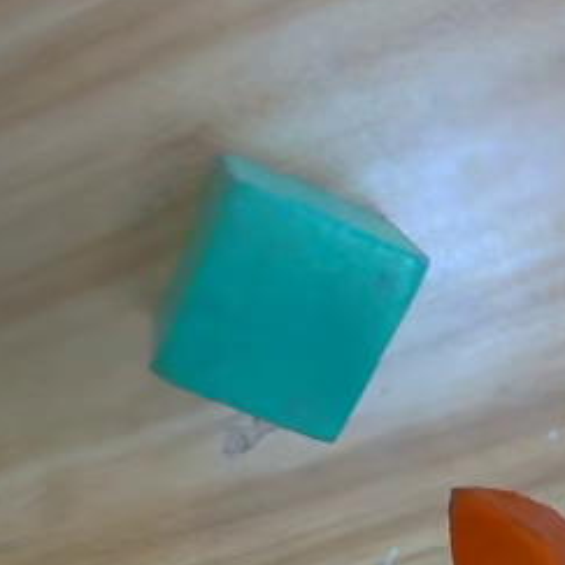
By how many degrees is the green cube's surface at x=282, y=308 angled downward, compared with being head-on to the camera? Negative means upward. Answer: 15
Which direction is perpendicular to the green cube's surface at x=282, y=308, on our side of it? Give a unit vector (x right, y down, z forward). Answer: x=0.10, y=0.24, z=-0.97
